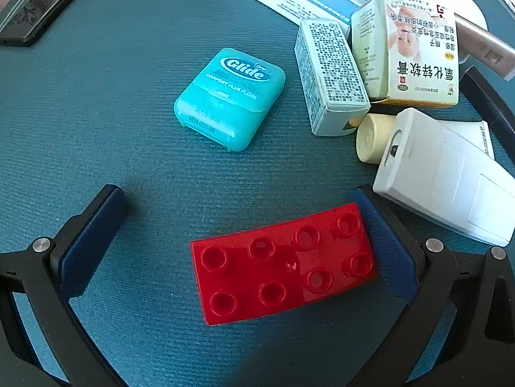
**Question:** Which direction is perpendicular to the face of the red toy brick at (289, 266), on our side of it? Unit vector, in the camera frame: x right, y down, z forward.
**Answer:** [0.11, -0.31, -0.94]

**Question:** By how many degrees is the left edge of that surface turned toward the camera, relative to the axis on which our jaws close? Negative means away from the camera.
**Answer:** 1

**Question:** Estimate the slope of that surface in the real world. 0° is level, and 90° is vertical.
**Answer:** 3 deg

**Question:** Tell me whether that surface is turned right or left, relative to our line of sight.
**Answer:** right

